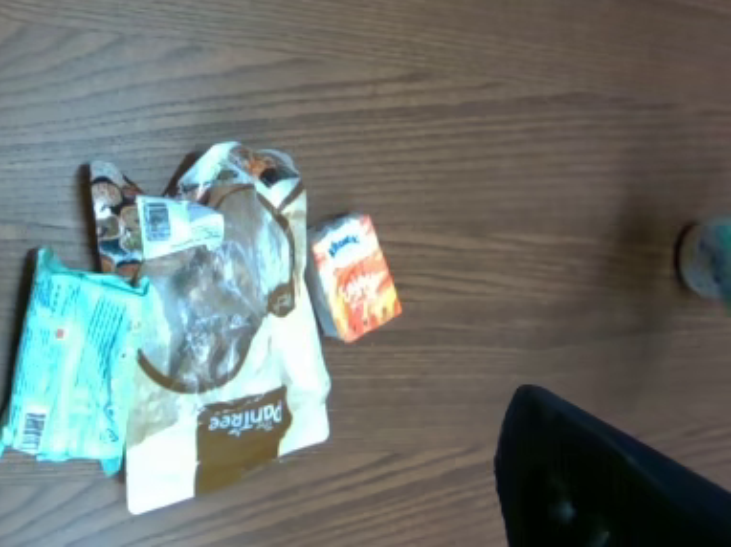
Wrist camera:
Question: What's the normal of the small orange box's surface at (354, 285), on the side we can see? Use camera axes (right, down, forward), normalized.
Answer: [0.60, 0.11, -0.79]

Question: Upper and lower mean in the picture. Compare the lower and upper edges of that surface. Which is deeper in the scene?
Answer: The lower edge.

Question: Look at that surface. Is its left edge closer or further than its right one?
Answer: Closer.

